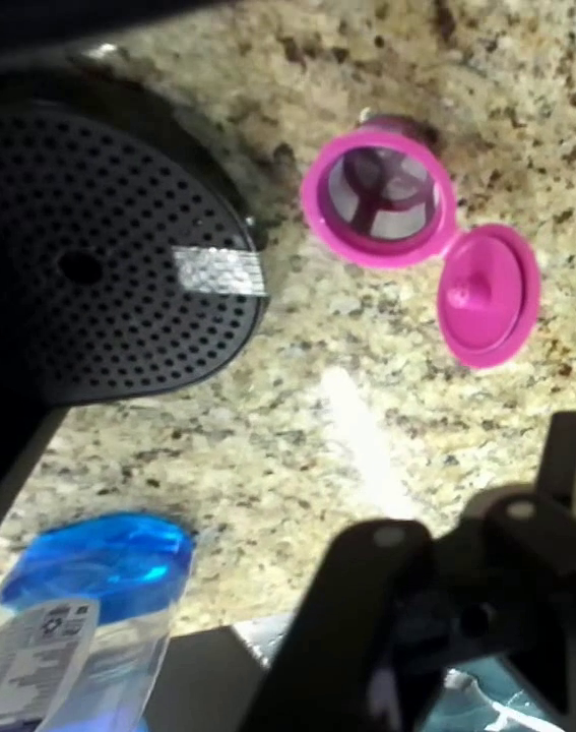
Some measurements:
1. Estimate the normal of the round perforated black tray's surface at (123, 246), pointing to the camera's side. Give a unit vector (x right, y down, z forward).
(-0.13, 0.59, -0.79)
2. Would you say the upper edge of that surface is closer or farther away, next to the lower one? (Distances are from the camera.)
closer
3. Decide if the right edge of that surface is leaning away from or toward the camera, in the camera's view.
toward
